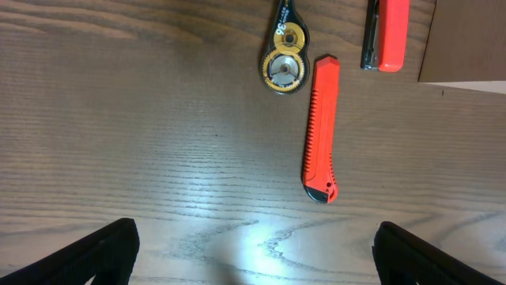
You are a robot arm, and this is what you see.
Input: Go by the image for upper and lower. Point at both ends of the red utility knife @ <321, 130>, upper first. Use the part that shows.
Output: <325, 55> and <317, 202>
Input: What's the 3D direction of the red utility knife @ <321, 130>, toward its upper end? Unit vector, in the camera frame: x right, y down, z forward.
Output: x=0.02, y=-0.99, z=-0.16
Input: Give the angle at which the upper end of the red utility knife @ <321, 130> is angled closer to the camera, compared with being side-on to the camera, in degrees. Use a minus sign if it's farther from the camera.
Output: 6
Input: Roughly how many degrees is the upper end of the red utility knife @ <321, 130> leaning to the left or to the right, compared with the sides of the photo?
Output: 3 degrees right
